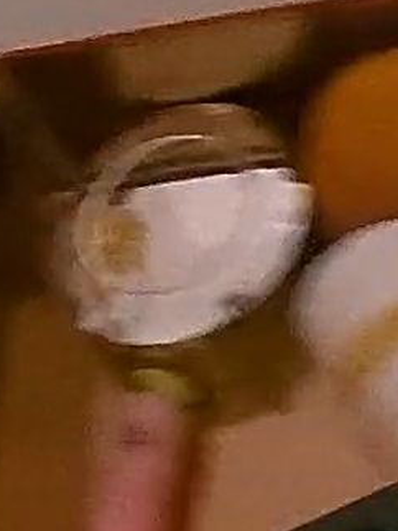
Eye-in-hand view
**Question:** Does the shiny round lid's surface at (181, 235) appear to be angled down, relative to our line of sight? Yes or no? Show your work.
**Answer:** Normal (right, down, forward): [-0.36, -0.52, -0.77]
Result: no

